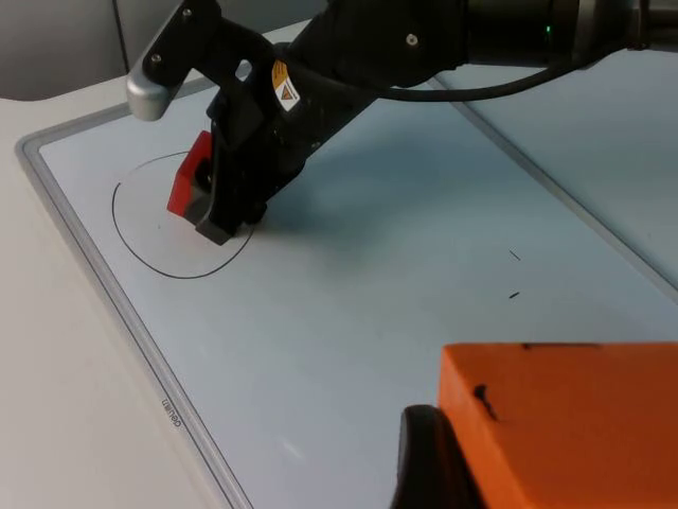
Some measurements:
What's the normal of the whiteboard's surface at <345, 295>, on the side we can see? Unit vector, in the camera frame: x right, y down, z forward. x=0.09, y=-0.62, z=-0.78
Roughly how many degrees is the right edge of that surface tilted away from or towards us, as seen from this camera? Away by 7°
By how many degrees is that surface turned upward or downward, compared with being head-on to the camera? Up by 35°
